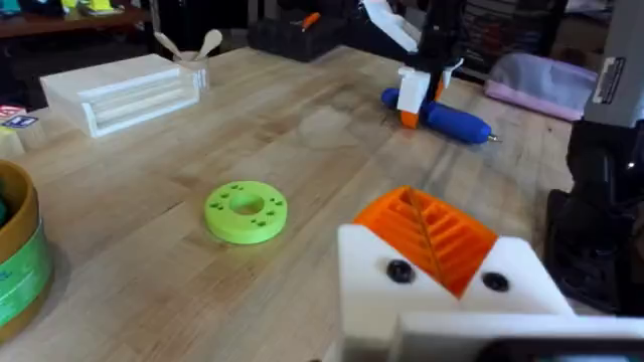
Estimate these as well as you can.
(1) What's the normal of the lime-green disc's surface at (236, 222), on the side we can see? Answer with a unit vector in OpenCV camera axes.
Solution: [0.09, -0.78, -0.62]
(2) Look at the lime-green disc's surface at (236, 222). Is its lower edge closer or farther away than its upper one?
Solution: closer
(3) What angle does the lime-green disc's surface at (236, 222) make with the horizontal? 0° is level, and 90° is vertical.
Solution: 3°
